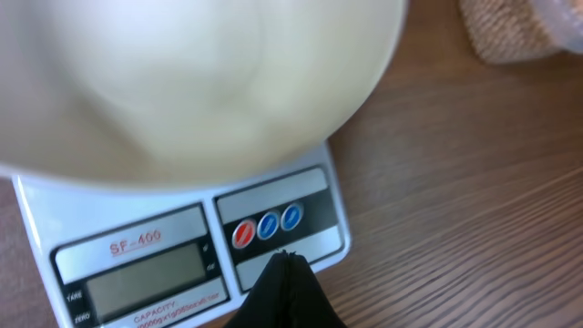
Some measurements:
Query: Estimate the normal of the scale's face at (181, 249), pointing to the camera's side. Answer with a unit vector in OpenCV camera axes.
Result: x=0.36, y=-0.03, z=-0.93
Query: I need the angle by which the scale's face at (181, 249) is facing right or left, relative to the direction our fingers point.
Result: right by 24°
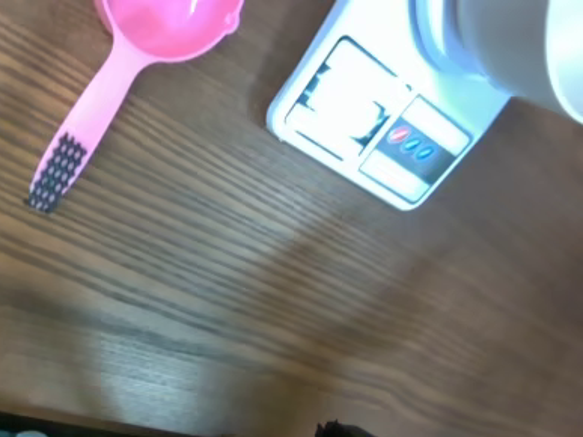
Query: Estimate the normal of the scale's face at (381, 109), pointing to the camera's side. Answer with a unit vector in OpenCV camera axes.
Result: x=0.51, y=0.46, z=-0.73
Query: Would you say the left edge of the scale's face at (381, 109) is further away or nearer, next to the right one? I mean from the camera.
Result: nearer
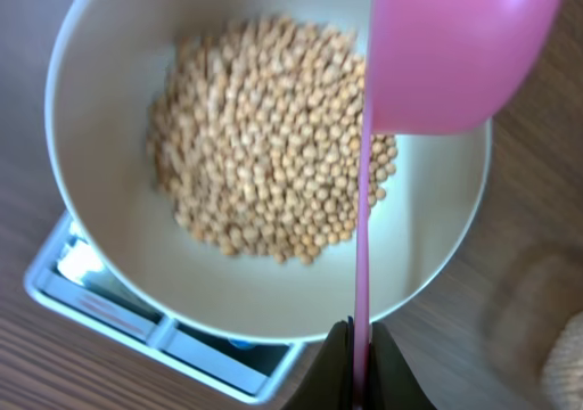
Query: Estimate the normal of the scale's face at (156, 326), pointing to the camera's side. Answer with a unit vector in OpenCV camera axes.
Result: x=-0.01, y=0.11, z=-0.99
